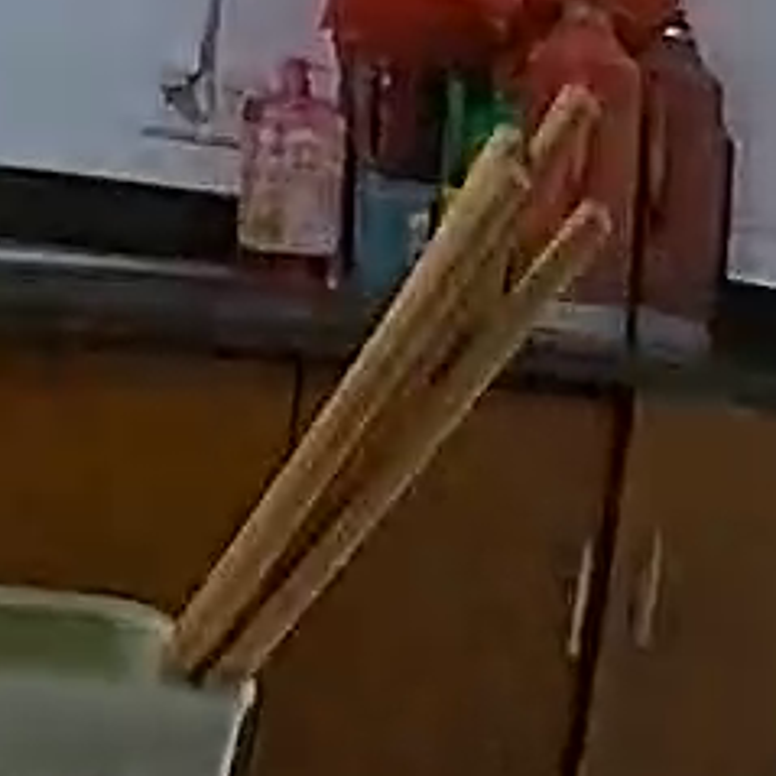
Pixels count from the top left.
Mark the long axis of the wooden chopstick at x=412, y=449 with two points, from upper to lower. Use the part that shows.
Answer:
x=601, y=201 and x=212, y=691
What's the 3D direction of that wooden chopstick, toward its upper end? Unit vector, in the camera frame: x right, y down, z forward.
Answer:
x=0.63, y=-0.76, z=-0.15
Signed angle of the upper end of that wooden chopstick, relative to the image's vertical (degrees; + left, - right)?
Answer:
-38
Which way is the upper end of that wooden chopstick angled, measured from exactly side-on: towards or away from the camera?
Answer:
towards
